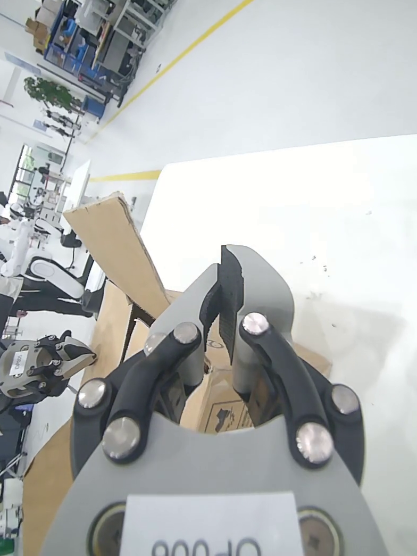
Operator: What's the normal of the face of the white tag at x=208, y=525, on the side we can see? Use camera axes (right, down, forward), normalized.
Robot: (-0.02, -0.82, -0.57)
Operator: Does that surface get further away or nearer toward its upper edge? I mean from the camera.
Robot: further away
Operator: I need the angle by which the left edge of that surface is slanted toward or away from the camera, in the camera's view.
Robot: 2 degrees away
